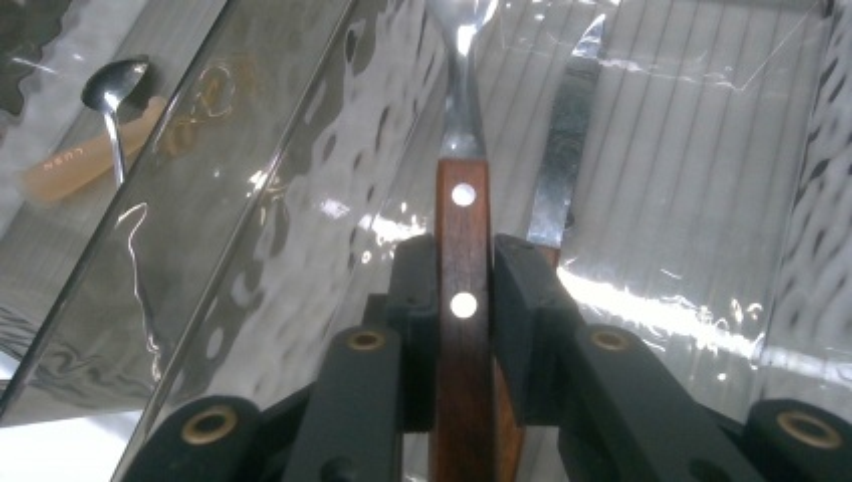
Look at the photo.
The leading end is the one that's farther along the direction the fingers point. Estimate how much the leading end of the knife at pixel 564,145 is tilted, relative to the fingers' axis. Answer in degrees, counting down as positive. -57
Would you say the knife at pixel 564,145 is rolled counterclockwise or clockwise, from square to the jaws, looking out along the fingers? Clockwise.
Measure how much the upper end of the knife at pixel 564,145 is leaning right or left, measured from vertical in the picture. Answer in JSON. {"direction": "right", "degrees": 13}
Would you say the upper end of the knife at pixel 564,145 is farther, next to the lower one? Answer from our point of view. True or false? True.
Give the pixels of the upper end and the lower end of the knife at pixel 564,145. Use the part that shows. 594,14 and 538,261
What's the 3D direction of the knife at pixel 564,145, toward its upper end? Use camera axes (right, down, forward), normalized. (0.28, -0.93, 0.25)
